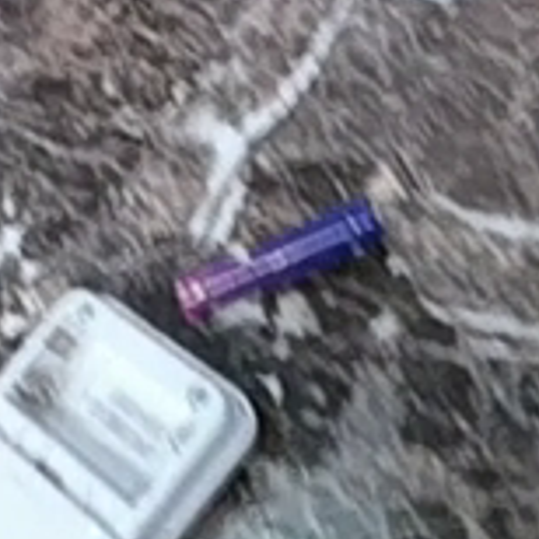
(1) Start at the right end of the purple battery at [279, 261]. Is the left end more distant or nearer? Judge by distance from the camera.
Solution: More distant.
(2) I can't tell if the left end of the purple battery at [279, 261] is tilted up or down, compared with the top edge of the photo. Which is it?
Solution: Down.
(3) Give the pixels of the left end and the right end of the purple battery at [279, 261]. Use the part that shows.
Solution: [179, 302] and [380, 222]
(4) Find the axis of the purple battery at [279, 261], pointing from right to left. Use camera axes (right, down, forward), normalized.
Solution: (-0.91, 0.36, 0.19)
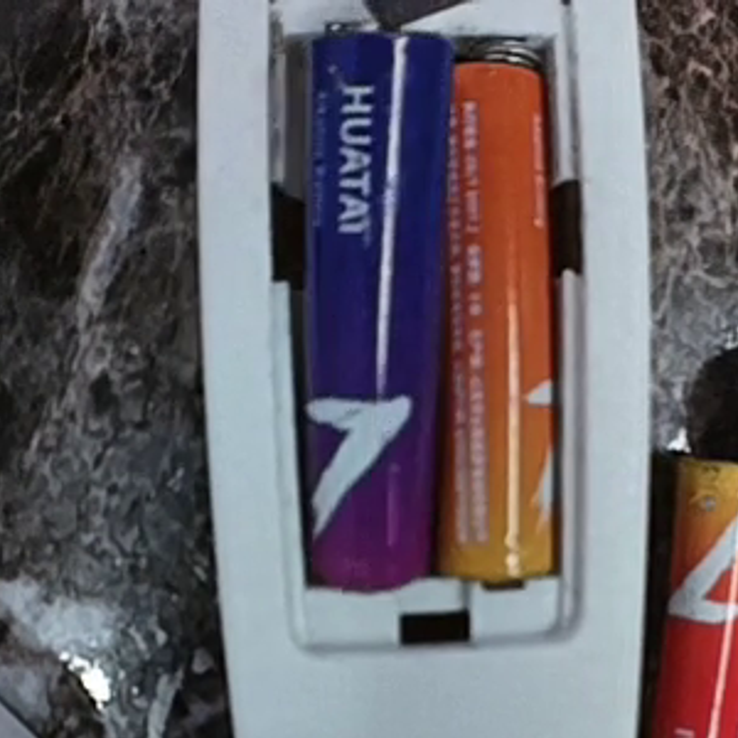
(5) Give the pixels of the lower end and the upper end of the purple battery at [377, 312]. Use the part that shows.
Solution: [375, 591] and [382, 33]
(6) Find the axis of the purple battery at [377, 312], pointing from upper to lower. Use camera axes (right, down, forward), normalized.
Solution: (-0.01, 1.00, 0.04)
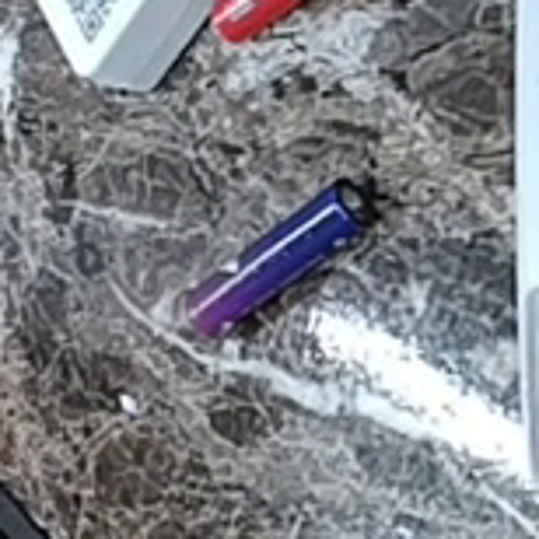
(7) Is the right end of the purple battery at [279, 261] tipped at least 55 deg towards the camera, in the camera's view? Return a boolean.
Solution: False
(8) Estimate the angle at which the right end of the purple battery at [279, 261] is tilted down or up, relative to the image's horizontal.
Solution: Up by 36 deg.
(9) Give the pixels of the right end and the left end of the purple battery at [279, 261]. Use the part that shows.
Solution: [368, 197] and [190, 326]
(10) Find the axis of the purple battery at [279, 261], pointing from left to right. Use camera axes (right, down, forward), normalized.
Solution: (0.69, -0.49, -0.54)
